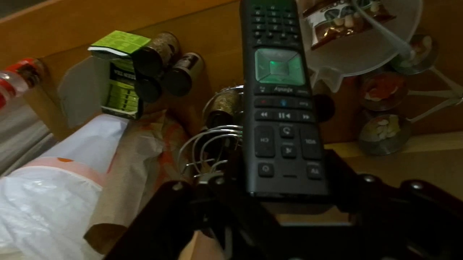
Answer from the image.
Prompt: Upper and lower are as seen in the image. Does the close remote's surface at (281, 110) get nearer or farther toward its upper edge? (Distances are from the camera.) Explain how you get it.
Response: Normal (right, down, forward): x=0.06, y=-0.54, z=-0.84
Result: farther

